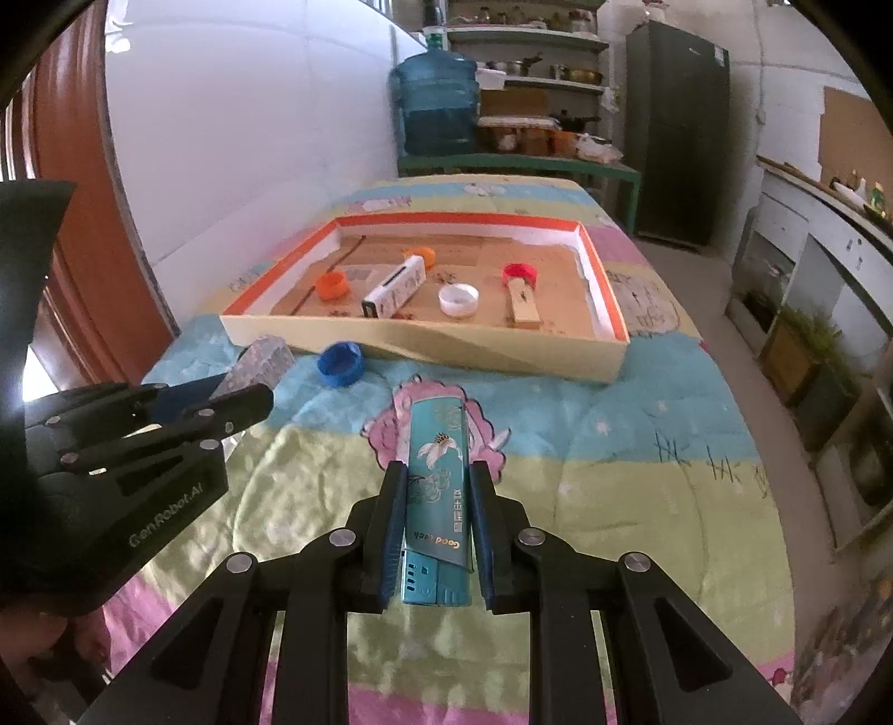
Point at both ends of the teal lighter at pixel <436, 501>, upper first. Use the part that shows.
<437, 396> and <435, 605>

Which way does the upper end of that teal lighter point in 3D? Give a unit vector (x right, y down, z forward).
[-0.01, -0.72, 0.69]

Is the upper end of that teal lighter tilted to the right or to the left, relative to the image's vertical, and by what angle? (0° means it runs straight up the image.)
right by 1°

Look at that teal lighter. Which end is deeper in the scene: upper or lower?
upper

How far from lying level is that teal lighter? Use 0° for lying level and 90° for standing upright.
5°

